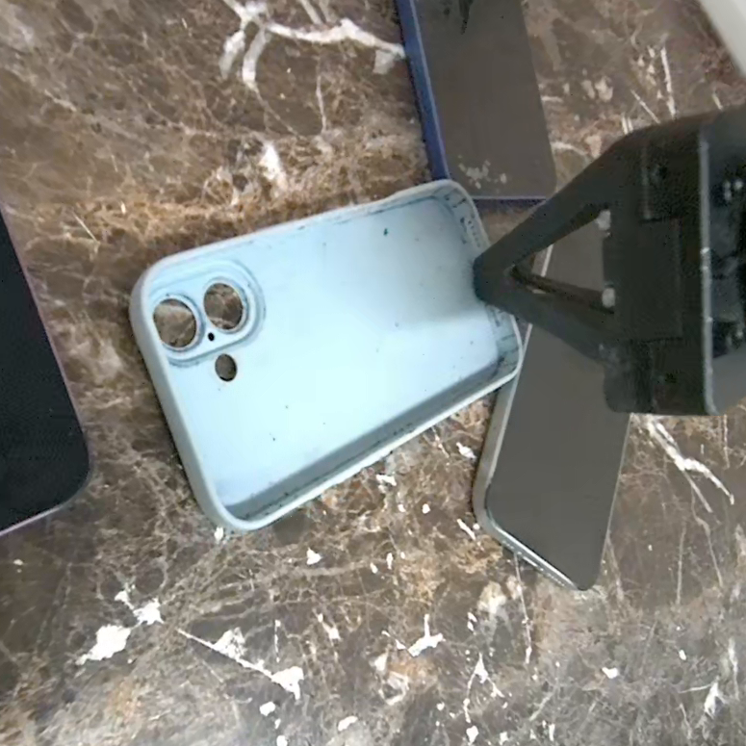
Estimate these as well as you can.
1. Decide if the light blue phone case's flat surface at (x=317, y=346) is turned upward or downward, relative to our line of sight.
Up.
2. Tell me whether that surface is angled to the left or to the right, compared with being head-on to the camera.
Right.
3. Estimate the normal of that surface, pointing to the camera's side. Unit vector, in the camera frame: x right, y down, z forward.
x=0.65, y=-0.21, z=-0.73
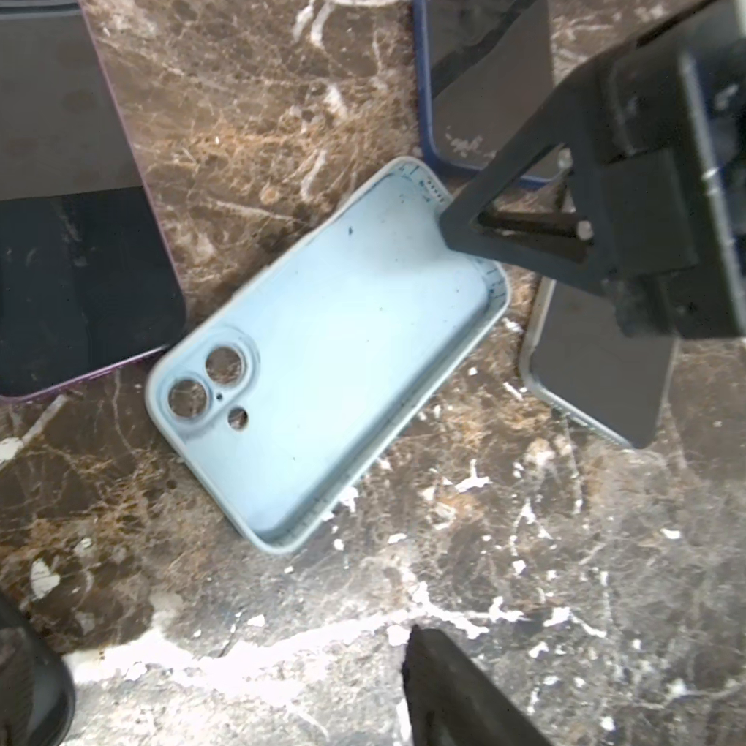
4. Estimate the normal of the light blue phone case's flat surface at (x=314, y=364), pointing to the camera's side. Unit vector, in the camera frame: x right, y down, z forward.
x=0.52, y=-0.17, z=-0.84
